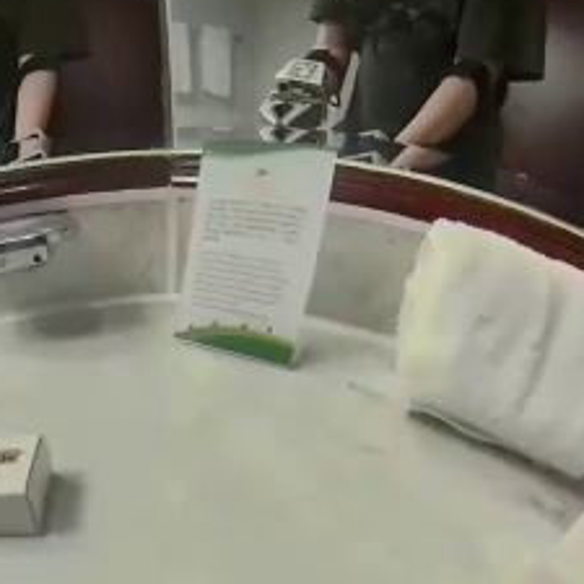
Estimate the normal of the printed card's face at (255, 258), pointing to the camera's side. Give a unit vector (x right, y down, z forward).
(-0.19, -0.09, -0.98)
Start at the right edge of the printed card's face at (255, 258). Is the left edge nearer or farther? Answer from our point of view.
Farther.
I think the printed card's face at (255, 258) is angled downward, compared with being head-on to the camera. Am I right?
No.
